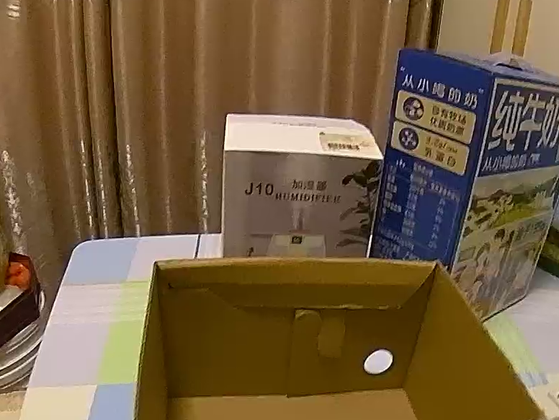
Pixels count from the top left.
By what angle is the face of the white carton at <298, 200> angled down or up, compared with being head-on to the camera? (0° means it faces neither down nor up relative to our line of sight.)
22 degrees down
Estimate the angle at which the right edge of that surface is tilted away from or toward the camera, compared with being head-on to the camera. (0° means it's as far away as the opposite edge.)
6 degrees away from the camera
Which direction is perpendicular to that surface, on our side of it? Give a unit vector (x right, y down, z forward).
(0.06, 0.39, -0.92)
